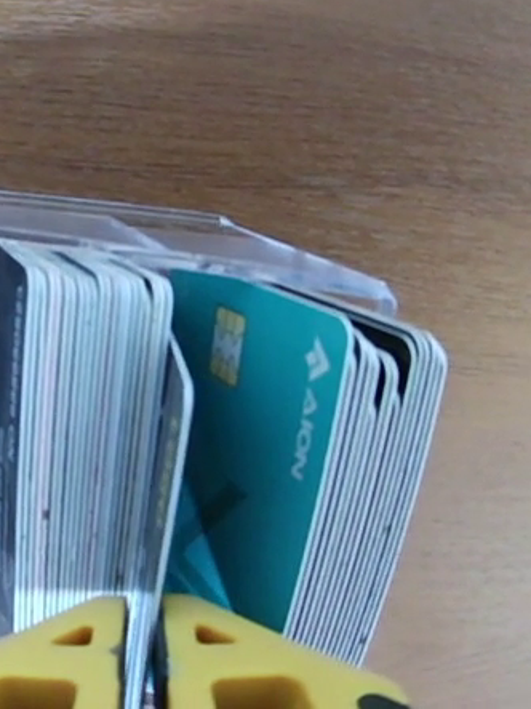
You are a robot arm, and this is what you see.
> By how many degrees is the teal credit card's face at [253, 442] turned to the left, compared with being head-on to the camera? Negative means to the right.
51
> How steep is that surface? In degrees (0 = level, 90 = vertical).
56 degrees.
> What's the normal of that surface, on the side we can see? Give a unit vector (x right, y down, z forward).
x=-0.77, y=0.01, z=-0.64
